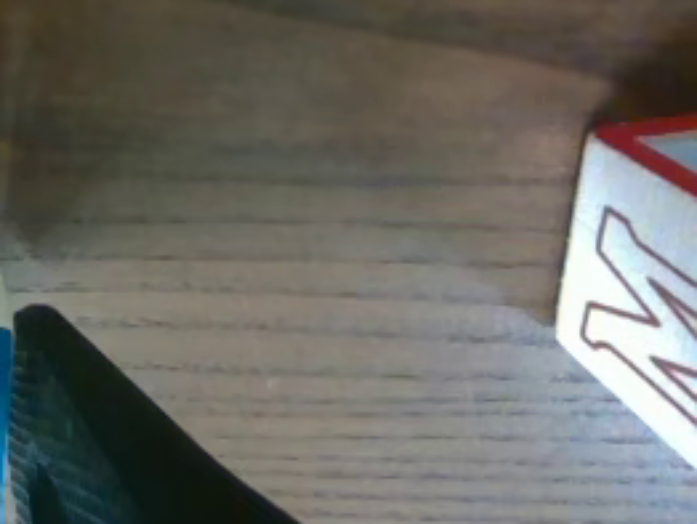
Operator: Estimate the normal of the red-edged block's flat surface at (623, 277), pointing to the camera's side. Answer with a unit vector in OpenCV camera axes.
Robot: (-0.90, 0.20, -0.40)
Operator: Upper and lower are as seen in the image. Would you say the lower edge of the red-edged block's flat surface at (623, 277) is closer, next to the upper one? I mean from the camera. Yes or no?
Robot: no
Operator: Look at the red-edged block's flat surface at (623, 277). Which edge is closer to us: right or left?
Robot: the right edge
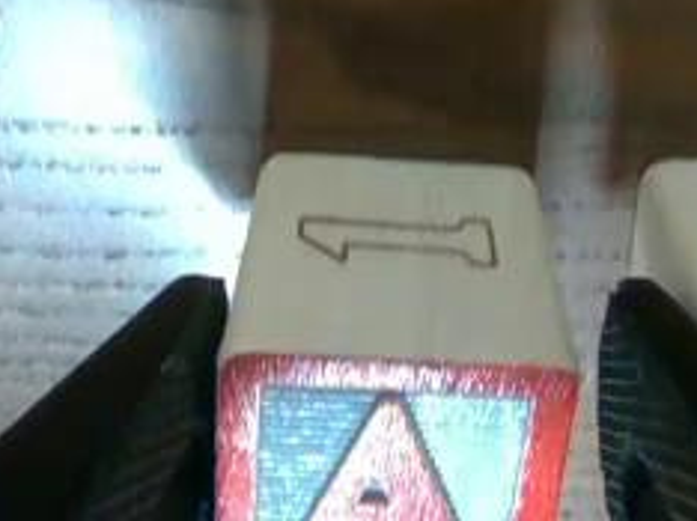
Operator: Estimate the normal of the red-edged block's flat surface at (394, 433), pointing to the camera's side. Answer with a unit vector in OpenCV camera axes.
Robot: (-0.04, 0.55, -0.83)
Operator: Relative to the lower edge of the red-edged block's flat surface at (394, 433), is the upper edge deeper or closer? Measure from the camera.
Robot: closer
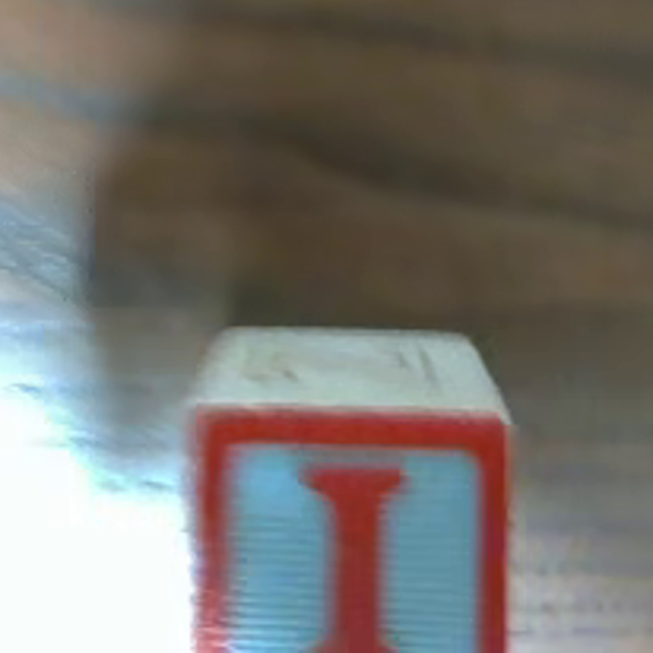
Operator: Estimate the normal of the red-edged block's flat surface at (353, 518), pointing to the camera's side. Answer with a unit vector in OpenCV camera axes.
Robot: (-0.01, 0.18, -0.98)
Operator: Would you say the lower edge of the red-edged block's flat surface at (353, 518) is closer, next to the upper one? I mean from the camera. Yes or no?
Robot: no
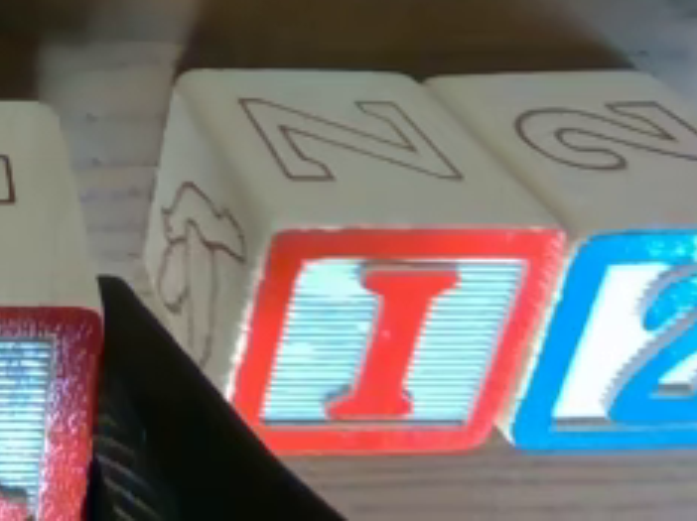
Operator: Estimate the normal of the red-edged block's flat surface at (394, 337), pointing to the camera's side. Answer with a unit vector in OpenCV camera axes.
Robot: (0.39, 0.62, -0.68)
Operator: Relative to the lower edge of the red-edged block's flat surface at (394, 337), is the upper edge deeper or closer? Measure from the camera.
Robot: closer
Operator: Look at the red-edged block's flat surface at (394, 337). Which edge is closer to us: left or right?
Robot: the left edge
